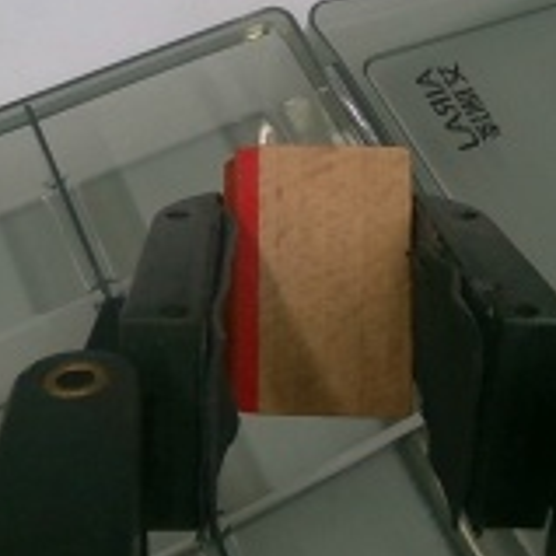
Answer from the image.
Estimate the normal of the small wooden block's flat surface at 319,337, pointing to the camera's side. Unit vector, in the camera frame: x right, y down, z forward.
x=0.03, y=0.14, z=-0.99
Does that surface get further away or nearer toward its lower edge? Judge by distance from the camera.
further away
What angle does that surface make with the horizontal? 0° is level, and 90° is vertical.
28°
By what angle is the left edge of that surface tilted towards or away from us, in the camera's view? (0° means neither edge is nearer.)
5° towards us
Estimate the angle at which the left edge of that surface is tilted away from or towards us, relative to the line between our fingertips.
0°
